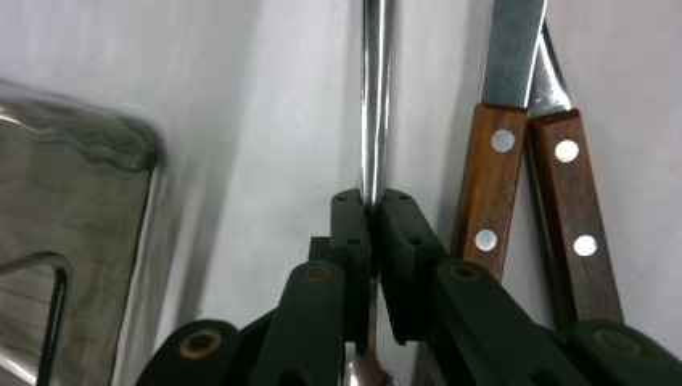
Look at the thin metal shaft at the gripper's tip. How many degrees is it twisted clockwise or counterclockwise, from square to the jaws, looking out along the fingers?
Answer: clockwise by 1 degree
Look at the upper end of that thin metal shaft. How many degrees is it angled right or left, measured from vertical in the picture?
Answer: right by 2 degrees
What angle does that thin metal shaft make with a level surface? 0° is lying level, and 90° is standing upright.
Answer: 1 degree
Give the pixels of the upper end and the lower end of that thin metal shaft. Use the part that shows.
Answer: (380, 0) and (372, 219)
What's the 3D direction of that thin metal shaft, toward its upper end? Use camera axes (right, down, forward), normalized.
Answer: (0.02, -0.99, -0.14)
